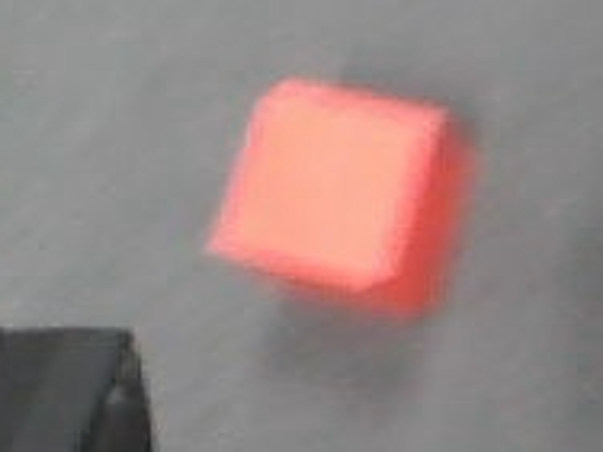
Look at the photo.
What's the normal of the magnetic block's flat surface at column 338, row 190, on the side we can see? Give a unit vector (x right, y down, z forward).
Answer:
x=-0.32, y=-0.29, z=-0.90
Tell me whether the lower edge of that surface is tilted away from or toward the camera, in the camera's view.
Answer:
Toward
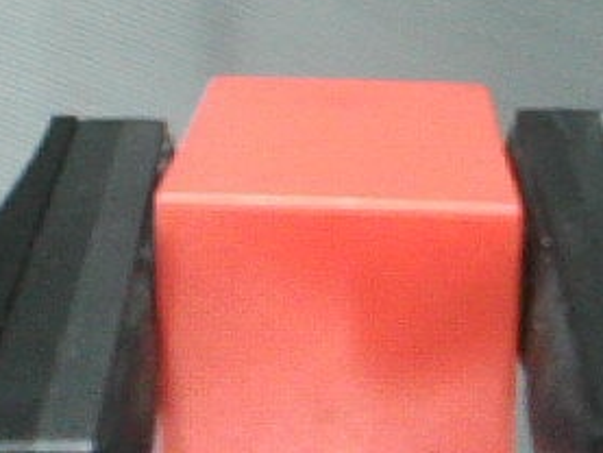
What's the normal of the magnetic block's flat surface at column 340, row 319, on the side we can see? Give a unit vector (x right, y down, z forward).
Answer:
x=-0.05, y=0.49, z=-0.87
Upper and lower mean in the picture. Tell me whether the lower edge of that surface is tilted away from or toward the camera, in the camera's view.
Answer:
Away
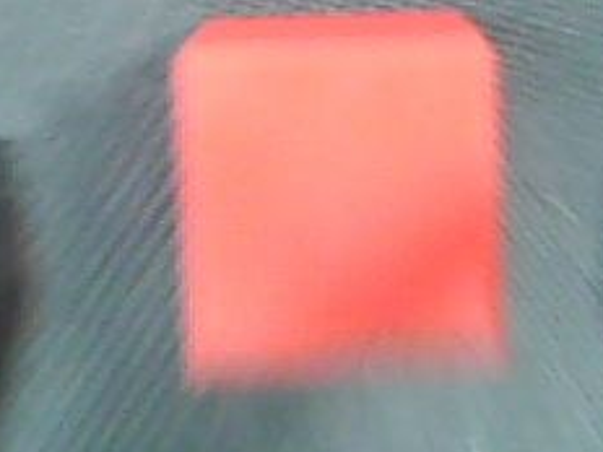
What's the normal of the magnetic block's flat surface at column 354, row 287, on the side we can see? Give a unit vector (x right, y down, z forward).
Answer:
x=0.00, y=0.13, z=-0.99
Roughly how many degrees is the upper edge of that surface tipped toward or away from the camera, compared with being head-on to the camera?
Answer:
10° toward
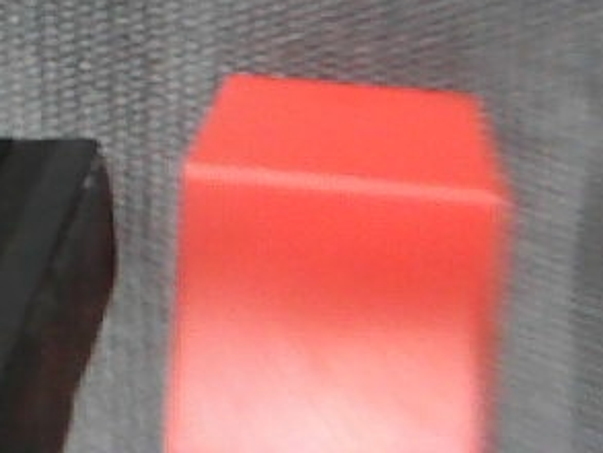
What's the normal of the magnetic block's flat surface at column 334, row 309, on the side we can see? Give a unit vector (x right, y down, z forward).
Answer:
x=-0.12, y=0.34, z=-0.93
